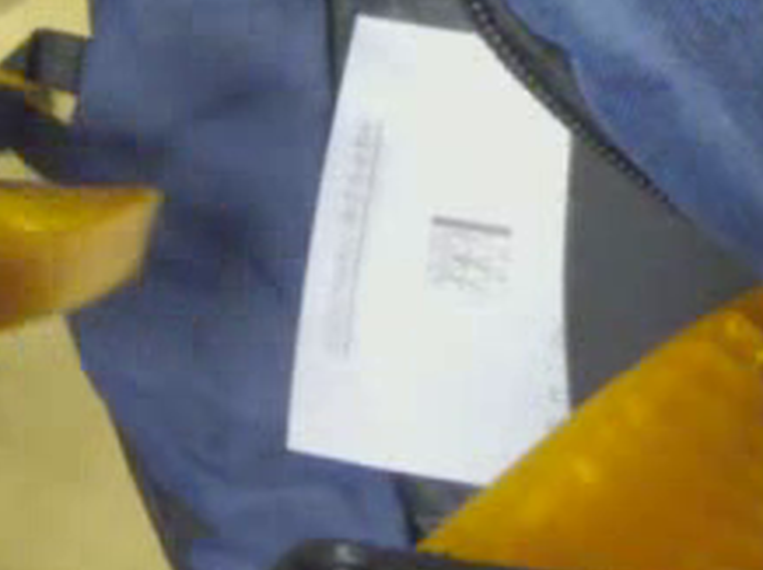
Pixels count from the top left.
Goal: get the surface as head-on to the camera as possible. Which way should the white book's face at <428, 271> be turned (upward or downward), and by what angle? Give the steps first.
Normal (right, down, forward): [-0.22, -0.04, -0.98]
Result: turn it down by 3 degrees
